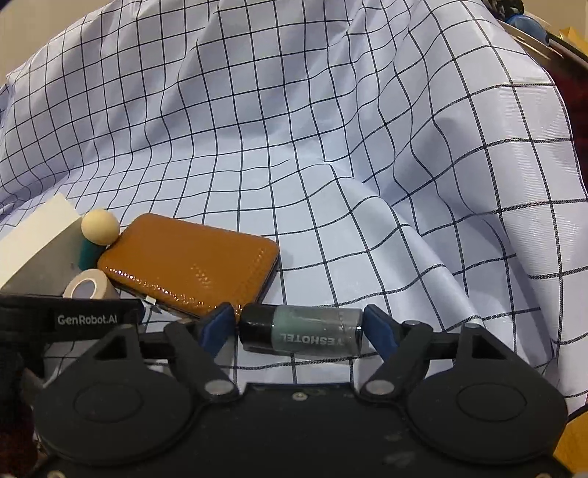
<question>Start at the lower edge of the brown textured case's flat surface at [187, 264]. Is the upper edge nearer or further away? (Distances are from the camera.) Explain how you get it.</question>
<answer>Normal (right, down, forward): [-0.02, -0.70, -0.71]
Result: Further away.</answer>
